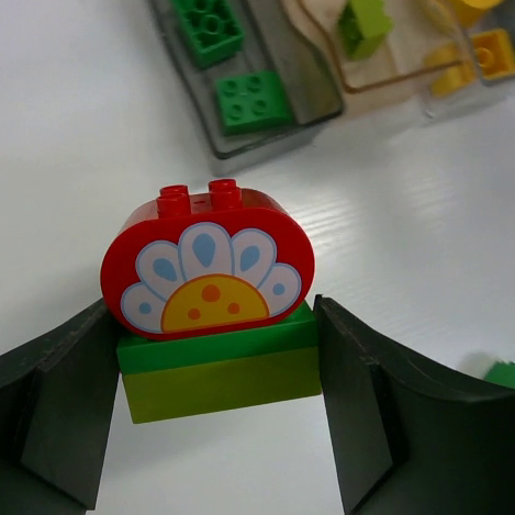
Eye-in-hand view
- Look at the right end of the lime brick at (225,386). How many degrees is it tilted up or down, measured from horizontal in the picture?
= up by 9°
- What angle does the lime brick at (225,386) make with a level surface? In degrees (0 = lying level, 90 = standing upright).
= 3°
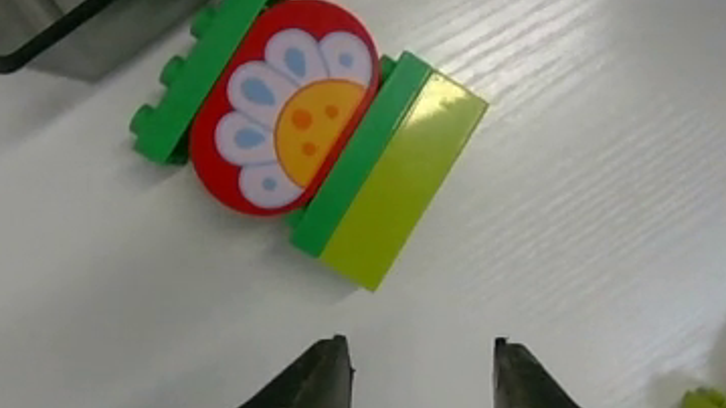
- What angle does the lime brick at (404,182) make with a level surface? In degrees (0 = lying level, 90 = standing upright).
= 0°
